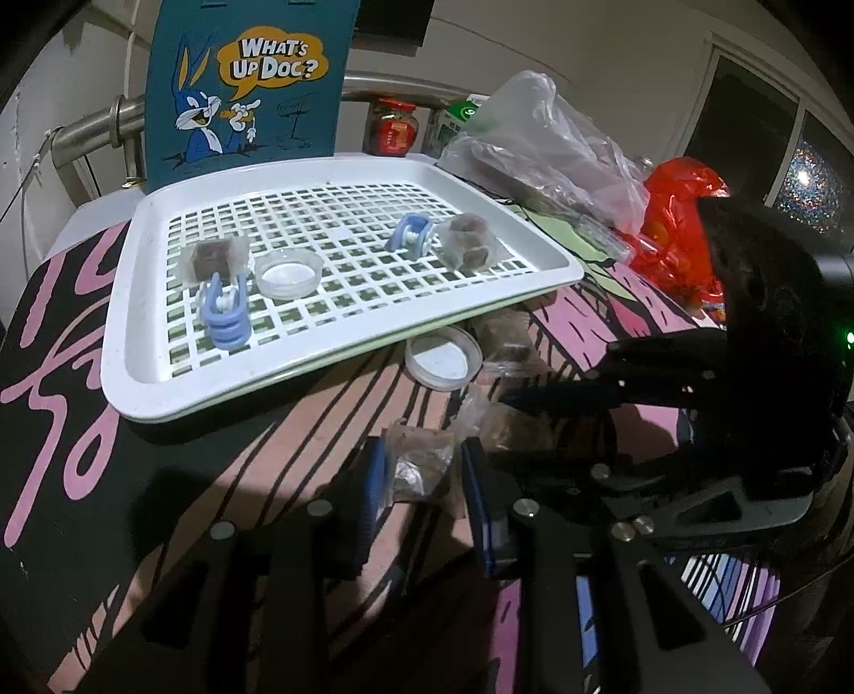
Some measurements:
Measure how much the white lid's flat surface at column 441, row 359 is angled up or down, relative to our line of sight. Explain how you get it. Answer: Normal (right, down, forward): x=0.26, y=-0.66, z=-0.70
Result: 42° up
